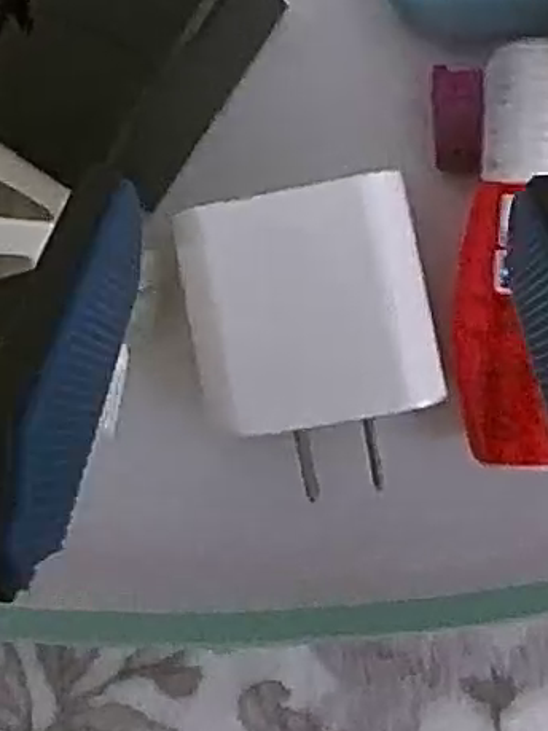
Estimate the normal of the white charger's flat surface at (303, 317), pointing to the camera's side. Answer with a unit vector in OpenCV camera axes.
(-0.12, 0.11, -0.99)

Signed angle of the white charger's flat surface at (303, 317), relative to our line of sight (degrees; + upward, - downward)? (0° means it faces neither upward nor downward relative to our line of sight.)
-4

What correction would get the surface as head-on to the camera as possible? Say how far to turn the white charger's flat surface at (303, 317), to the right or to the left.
Turn it 5° to the right

